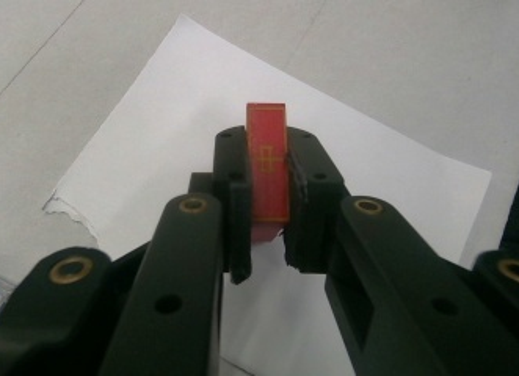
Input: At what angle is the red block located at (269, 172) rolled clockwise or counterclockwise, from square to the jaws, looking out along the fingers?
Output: Counterclockwise by 3°.
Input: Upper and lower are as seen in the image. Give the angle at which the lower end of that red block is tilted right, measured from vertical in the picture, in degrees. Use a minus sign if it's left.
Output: 4
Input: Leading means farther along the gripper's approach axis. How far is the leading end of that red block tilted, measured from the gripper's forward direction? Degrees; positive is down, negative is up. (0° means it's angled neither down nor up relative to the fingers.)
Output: -60
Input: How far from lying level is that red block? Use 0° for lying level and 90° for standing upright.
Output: 3°.
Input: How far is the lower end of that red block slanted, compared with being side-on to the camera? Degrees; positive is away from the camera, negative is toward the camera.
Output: -15
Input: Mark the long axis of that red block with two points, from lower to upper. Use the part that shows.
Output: (273, 240) and (264, 103)
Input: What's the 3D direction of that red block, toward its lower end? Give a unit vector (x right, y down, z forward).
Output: [0.05, 0.98, -0.21]
